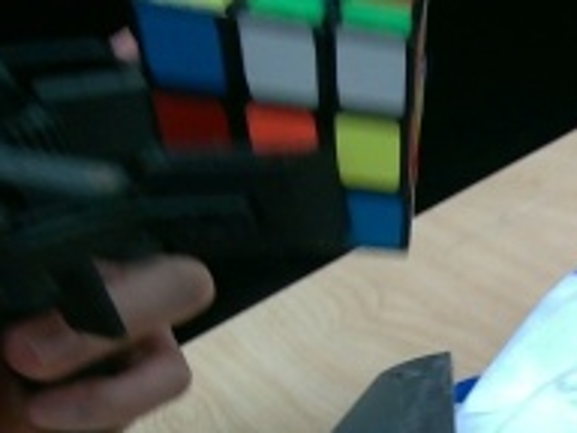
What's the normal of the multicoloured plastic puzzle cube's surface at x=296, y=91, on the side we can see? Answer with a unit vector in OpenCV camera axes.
[-0.23, 0.38, -0.89]
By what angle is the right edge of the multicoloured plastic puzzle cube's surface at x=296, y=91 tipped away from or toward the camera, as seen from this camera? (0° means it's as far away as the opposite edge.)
toward the camera by 13°
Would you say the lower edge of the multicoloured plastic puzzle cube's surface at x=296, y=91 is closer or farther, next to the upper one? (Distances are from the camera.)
farther
